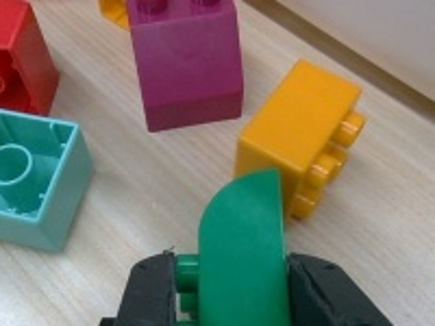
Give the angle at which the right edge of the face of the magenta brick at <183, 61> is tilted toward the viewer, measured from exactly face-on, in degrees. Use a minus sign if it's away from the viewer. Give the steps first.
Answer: Normal (right, down, forward): [0.14, 0.23, -0.96]
Result: -4
